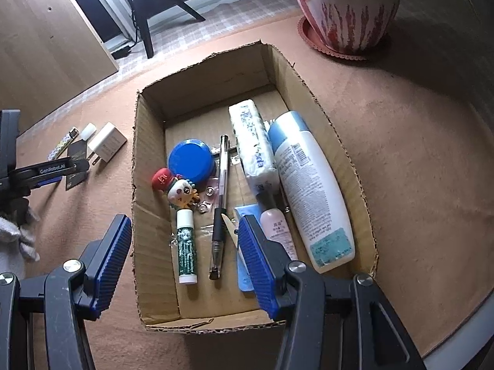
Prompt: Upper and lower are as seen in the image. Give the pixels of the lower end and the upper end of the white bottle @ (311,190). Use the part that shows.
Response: (336,267) and (279,116)

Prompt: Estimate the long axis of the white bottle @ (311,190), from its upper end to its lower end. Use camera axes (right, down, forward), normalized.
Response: x=0.24, y=0.86, z=-0.45

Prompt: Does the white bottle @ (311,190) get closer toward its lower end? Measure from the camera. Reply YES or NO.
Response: YES

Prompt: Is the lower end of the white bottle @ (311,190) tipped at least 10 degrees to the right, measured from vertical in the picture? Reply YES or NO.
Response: YES

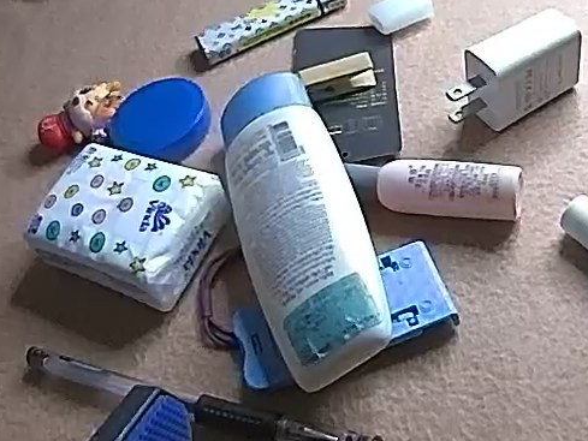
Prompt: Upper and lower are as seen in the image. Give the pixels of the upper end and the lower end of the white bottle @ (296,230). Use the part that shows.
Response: (250,79) and (348,379)

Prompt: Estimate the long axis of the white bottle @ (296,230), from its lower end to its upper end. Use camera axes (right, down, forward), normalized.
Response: x=-0.24, y=-0.73, z=0.64

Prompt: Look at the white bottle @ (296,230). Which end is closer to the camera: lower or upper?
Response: Lower

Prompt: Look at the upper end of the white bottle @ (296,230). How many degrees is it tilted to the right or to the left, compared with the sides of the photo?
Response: 18 degrees left

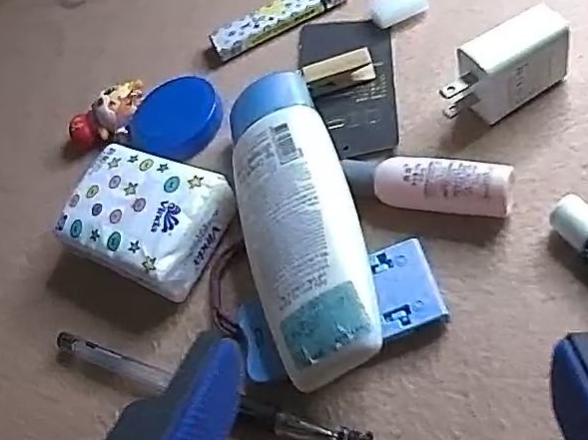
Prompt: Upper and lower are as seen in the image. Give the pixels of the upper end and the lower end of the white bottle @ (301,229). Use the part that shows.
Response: (266,75) and (341,382)

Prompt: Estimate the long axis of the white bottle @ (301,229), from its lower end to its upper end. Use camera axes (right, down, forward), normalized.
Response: x=-0.19, y=-0.81, z=0.56

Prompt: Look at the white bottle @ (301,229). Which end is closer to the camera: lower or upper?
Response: Lower

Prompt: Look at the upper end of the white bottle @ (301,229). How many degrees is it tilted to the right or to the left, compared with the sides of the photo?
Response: 14 degrees left

